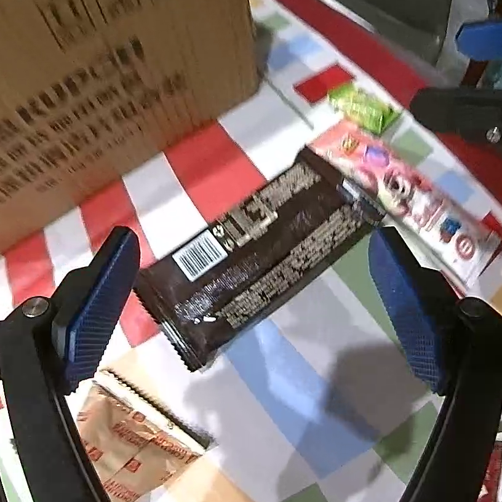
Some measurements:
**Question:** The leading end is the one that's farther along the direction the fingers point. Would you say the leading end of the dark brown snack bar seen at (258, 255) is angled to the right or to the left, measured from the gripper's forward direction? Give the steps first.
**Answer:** Ends: right (353, 175); left (159, 330)
Axis, left to right (right, down, forward): (0.77, -0.63, 0.09)
Fingers: (0.00, -0.55, 0.84)
Result: to the right

